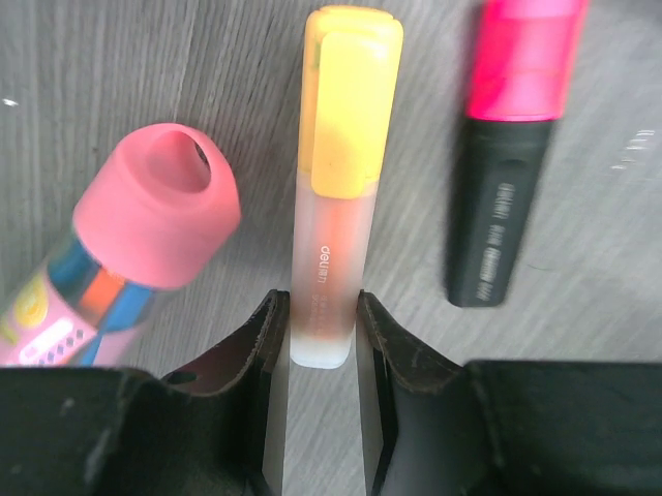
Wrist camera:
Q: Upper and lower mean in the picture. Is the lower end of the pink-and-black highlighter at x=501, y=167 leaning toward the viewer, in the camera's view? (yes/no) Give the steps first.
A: Ends: lower x=469, y=308; upper x=539, y=0
Axis, upper to lower (right, down, forward): (0.00, 0.85, 0.52)
Result: no
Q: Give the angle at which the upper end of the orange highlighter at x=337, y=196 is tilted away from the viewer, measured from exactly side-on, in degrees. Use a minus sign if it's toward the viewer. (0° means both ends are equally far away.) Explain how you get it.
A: Ends: upper x=356, y=7; lower x=319, y=368
Axis, lower to upper (right, down, forward): (0.08, -0.85, -0.53)
Result: -30
